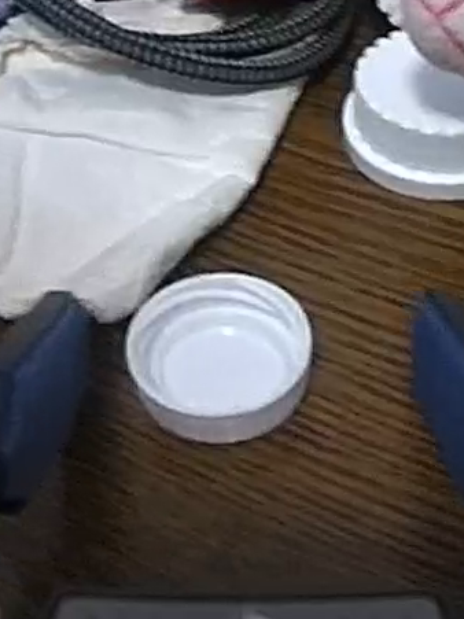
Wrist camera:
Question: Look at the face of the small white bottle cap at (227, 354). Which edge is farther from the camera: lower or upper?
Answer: upper

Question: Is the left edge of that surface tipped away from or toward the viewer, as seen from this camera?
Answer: away

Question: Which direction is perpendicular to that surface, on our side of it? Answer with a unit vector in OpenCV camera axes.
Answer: x=-0.14, y=-0.58, z=-0.80

